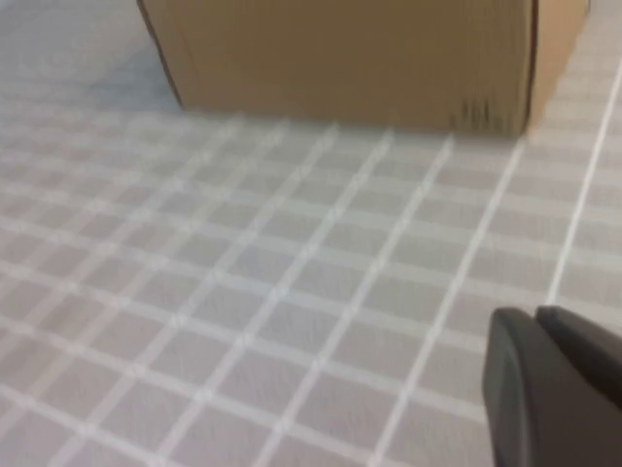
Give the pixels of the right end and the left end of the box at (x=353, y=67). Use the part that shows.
(x=578, y=71) and (x=141, y=61)
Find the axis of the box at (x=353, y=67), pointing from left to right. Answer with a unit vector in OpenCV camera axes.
(0.86, 0.16, -0.48)
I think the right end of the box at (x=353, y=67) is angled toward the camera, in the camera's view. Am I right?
Yep
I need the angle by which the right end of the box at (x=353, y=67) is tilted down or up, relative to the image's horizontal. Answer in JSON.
{"direction": "down", "degrees": 1}
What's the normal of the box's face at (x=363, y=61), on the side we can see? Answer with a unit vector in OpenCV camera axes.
(-0.44, 0.69, -0.58)
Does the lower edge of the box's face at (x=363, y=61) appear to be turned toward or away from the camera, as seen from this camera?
Away
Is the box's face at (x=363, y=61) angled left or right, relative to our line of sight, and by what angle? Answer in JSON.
{"direction": "left", "degrees": 26}
